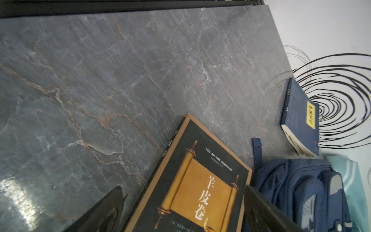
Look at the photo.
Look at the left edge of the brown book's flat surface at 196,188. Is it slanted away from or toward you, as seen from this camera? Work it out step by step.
Normal (right, down, forward): x=0.50, y=-0.19, z=-0.85
Result: toward
